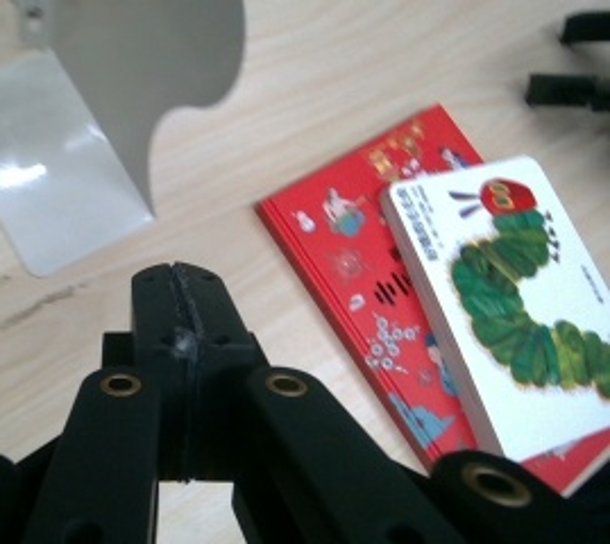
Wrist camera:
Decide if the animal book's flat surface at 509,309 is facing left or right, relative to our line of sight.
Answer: Right
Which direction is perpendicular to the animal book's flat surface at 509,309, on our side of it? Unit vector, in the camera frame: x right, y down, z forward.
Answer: x=0.46, y=-0.28, z=-0.84
